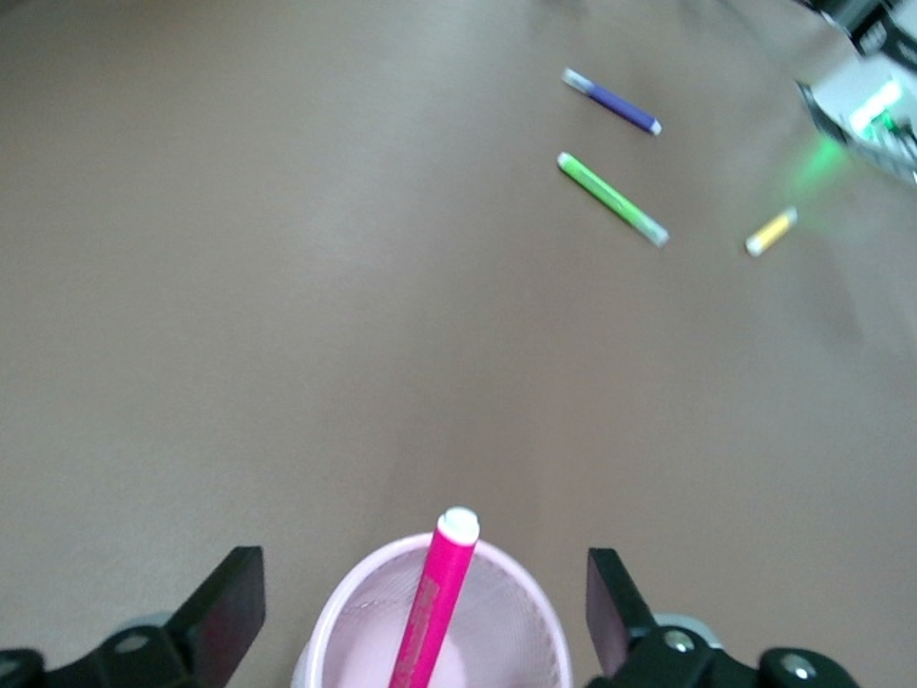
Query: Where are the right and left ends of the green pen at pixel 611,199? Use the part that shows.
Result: 665,241 and 558,157
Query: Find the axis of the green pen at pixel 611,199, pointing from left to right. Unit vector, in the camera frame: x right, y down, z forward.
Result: (0.75, 0.65, -0.13)
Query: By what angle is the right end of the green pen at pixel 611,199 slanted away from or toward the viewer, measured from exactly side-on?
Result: 5 degrees toward the viewer.
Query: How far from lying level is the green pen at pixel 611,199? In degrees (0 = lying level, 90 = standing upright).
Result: 2 degrees.
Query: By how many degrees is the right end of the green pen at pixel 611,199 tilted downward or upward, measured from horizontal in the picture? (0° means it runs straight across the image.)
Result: 38 degrees downward.
